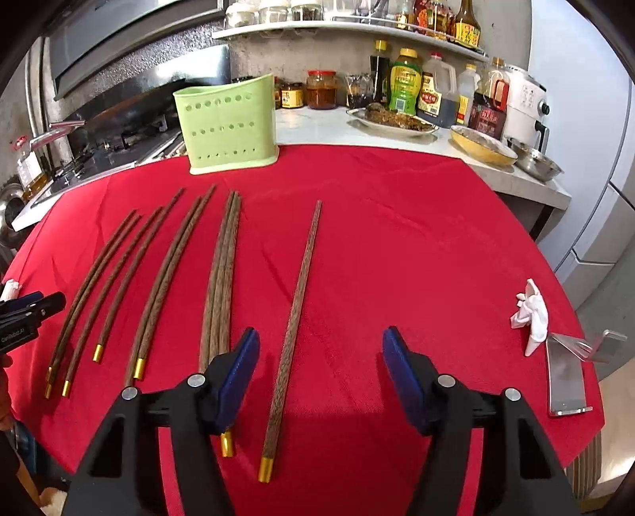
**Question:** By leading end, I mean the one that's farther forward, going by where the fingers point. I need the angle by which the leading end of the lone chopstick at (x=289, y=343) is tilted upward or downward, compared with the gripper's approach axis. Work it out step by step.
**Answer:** Ends: upper (x=320, y=200); lower (x=263, y=482)
Axis, lower to upper (right, down, forward): x=0.13, y=-0.72, z=0.69
Fingers: x=0.01, y=-0.20, z=0.98
Result: 34° up

